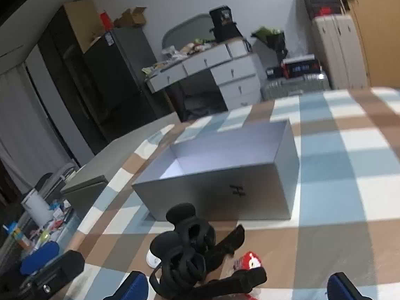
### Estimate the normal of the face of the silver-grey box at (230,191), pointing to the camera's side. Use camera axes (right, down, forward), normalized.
(-0.43, 0.50, -0.76)

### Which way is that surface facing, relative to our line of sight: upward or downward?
Downward.

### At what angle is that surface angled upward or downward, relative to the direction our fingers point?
Downward by 32 deg.

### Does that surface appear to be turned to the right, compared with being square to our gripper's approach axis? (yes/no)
No.

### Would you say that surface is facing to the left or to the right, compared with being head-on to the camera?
To the left.

